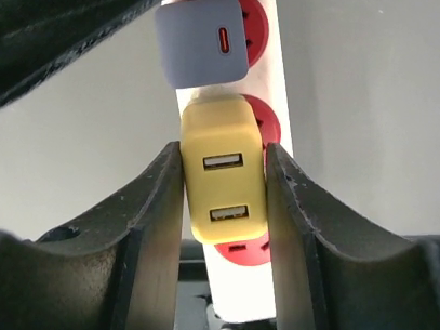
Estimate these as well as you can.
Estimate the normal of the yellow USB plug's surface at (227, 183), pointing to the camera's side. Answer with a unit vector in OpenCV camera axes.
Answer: [0.01, 0.29, -0.96]
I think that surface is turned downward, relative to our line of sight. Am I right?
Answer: yes
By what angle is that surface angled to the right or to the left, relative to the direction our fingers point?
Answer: 3 degrees right
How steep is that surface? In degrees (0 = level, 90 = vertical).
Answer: 20 degrees
